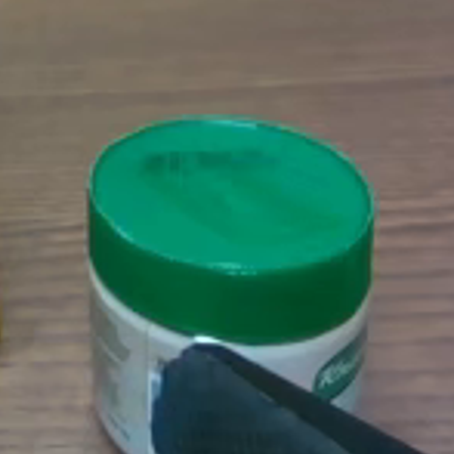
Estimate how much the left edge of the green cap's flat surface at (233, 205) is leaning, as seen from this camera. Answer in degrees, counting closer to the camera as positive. 6
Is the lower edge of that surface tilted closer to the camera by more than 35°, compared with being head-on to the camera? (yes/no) Yes.
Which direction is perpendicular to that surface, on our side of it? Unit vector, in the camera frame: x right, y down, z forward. [0.07, -0.75, -0.66]
